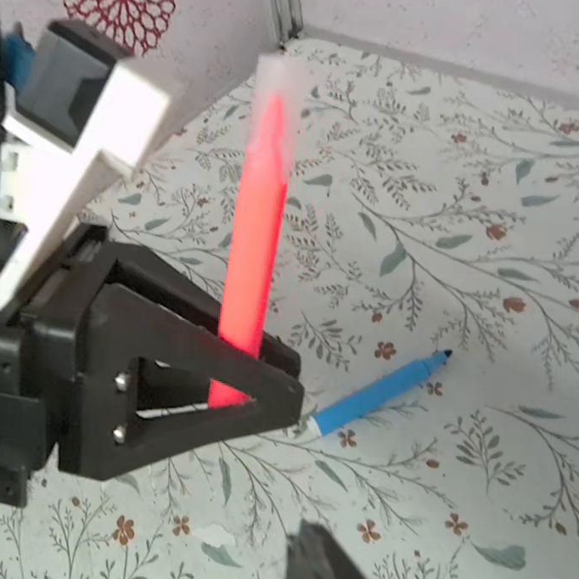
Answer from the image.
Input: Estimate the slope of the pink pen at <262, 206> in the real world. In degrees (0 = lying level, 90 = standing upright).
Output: 58 degrees
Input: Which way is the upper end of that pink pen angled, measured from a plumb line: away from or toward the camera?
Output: away
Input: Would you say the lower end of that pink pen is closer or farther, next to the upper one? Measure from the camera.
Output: farther
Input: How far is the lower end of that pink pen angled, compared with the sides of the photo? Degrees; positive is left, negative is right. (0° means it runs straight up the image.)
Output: 10
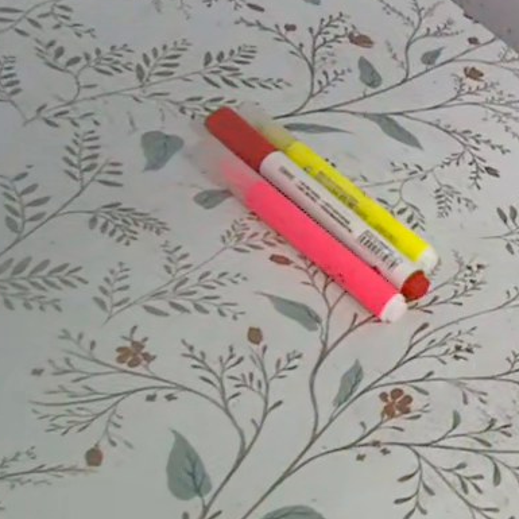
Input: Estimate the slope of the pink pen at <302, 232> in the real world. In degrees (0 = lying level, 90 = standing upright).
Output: 1 degree
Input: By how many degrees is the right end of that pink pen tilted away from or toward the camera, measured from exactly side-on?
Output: 31 degrees toward
